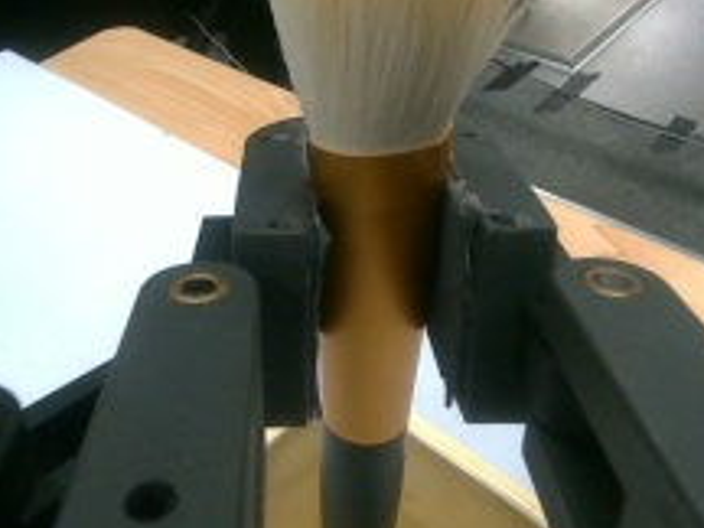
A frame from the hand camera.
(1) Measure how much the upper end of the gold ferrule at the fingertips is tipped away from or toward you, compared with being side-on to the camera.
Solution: 36° toward.
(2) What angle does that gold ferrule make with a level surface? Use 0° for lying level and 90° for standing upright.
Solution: 75°.
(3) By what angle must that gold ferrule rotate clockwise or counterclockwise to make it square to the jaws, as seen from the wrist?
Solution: Turn it 1° CCW.
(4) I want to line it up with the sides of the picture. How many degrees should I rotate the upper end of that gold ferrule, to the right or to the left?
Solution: Turn it 5° left.
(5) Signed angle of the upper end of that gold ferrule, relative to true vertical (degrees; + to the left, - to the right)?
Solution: -5
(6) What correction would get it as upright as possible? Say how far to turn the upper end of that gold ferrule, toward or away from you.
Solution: Turn it 14° toward me.
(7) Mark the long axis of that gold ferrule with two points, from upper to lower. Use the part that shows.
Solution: <388, 133> and <363, 444>
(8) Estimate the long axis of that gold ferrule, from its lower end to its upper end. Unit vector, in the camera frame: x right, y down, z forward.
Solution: (0.05, -0.84, -0.54)
